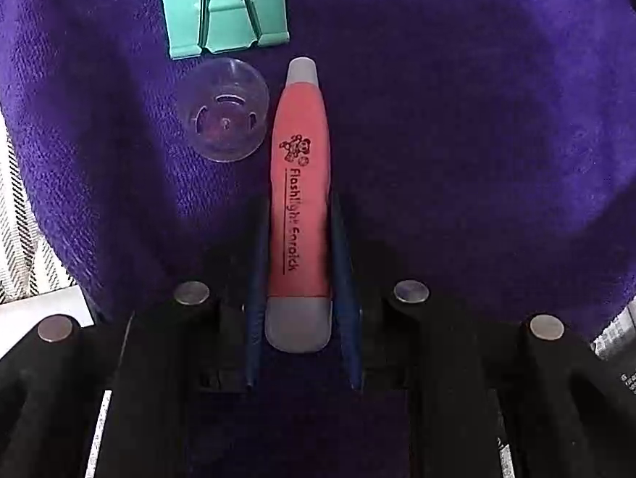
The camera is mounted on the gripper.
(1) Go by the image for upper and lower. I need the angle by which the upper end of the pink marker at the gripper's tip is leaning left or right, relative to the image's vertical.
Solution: right by 1°
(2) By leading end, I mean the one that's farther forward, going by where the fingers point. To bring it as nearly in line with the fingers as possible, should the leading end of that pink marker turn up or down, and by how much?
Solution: turn it down by 45°
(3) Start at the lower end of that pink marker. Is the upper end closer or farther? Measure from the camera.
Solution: farther
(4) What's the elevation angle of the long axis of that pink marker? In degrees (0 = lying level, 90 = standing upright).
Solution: 3°
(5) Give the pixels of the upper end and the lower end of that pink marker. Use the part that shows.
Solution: (299, 57) and (296, 352)
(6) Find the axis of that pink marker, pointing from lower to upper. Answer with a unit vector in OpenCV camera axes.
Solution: x=-0.01, y=-0.98, z=0.20
